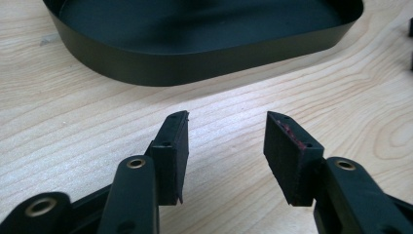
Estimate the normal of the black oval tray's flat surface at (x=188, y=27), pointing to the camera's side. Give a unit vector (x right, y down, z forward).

x=0.18, y=-0.52, z=-0.84

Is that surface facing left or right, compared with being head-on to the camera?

Right.

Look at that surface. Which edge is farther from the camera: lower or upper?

The upper edge.

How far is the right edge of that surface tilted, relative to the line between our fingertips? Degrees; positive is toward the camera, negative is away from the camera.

-11

